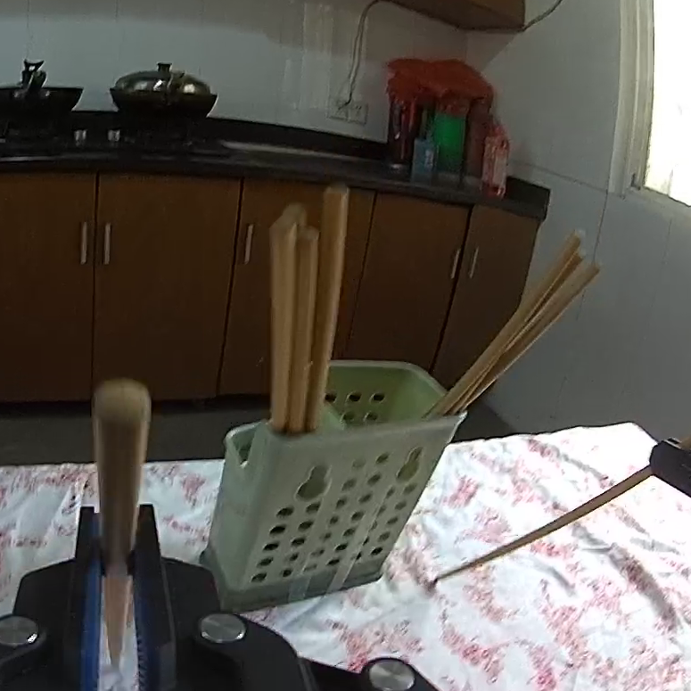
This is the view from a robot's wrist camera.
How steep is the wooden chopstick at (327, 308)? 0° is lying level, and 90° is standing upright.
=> 67°
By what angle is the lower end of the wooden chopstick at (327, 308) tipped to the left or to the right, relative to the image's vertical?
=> To the left by 6°
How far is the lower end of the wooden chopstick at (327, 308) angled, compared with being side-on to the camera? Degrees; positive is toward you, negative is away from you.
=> -43
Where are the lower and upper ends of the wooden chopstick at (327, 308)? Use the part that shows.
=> (310, 432) and (337, 185)
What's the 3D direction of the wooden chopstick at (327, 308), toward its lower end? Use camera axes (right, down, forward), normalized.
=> (-0.13, 0.71, 0.70)
